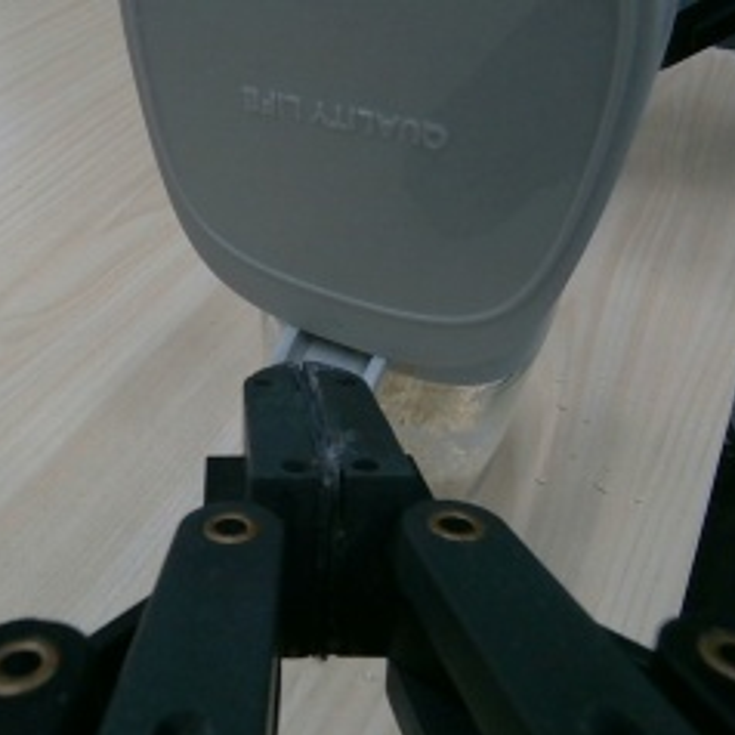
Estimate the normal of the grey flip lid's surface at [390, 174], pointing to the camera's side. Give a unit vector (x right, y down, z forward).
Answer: x=-0.39, y=0.66, z=-0.64
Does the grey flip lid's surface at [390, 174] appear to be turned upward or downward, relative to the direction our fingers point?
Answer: down
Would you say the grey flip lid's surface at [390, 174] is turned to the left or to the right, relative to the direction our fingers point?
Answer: left
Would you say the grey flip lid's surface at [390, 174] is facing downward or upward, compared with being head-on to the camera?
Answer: down
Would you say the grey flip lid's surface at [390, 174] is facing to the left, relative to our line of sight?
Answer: yes
